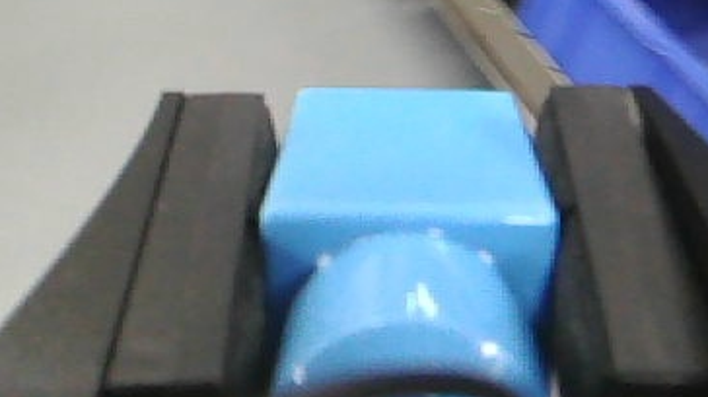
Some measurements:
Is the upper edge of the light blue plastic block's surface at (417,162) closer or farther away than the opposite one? Farther away
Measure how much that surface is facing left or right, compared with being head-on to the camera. 3° right
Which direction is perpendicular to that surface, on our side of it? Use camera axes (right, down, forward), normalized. [0.00, -0.83, -0.56]
